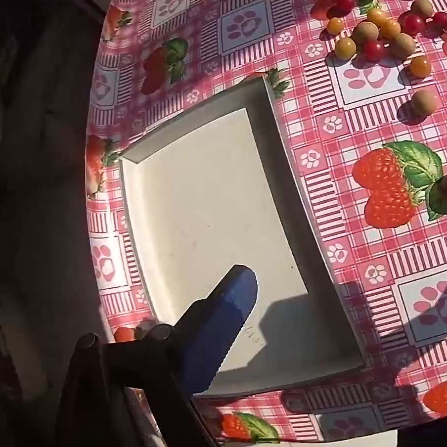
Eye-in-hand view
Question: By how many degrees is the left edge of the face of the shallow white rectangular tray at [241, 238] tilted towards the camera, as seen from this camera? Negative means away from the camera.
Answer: -26

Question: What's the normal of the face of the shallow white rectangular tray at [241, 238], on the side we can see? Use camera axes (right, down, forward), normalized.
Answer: x=-0.50, y=-0.02, z=-0.87

